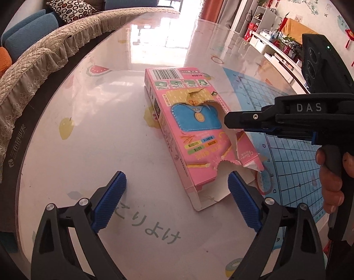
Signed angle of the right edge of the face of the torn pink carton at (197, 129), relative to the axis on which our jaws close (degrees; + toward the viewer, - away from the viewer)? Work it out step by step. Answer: Normal (right, down, forward): x=0.23, y=-0.43, z=-0.87
Line between the fingertips: x=1.00, y=0.01, z=0.01
Result: -13
